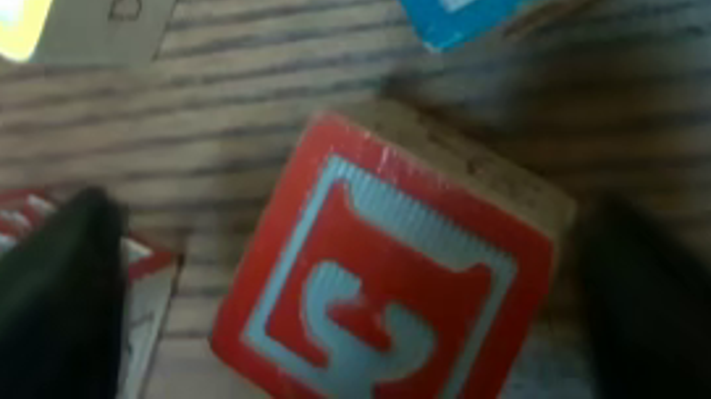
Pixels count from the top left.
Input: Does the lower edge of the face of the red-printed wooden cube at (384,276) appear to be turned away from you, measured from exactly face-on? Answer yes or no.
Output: yes
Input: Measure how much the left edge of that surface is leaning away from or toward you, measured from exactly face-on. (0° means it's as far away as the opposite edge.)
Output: away from me by 15°
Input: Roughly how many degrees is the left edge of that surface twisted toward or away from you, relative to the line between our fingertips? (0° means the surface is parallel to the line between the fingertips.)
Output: away from me by 15°
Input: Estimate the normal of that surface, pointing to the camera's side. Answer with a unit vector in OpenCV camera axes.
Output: [-0.28, 0.18, -0.94]
